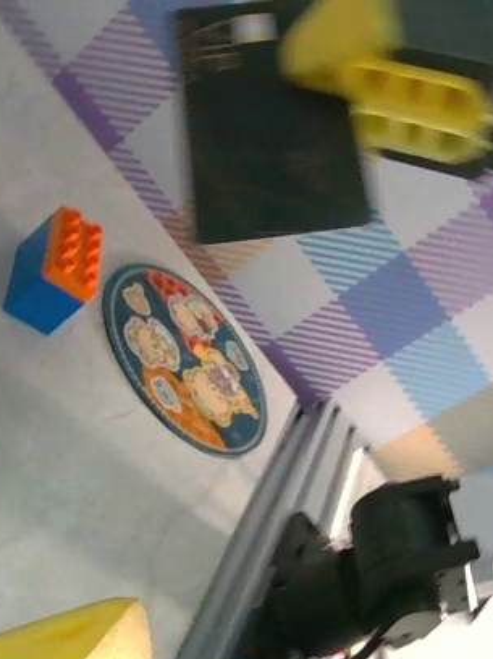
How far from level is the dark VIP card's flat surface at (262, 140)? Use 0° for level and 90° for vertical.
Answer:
60°
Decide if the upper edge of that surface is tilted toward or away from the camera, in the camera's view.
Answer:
away from the camera
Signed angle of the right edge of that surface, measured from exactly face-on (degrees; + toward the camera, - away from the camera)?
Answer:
4
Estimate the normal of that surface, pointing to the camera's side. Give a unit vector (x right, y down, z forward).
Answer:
x=-0.08, y=-0.32, z=-0.94
